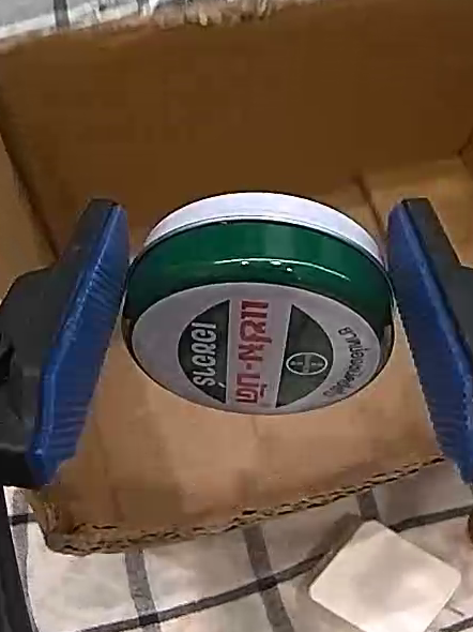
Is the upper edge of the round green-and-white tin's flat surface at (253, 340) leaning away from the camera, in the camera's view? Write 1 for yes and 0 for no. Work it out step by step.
Normal (right, down, forward): (-0.07, 0.77, -0.63)
Result: 0
